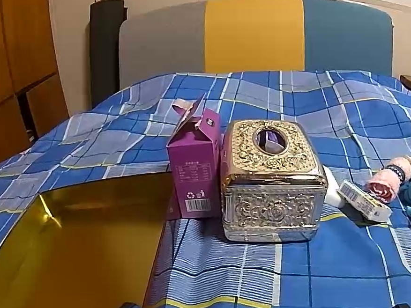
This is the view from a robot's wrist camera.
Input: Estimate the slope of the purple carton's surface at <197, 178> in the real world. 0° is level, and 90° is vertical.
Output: 88°
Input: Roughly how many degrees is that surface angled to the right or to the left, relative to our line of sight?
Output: To the left by 6°
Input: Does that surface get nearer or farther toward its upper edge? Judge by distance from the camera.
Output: Nearer
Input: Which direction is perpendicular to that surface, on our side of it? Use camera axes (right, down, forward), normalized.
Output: [-0.07, 0.44, -0.89]
